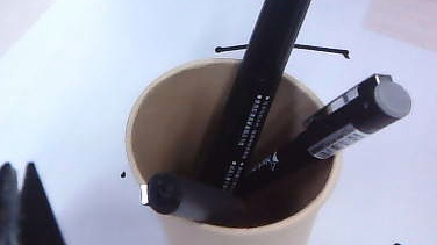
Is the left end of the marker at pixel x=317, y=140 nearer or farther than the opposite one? farther
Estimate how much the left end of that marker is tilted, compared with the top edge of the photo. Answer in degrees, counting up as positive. -32
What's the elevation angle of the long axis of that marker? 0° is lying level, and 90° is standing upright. 63 degrees
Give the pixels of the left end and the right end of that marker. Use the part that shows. x=237, y=190 and x=402, y=87
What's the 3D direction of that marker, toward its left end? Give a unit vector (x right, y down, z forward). x=-0.37, y=0.35, z=0.86
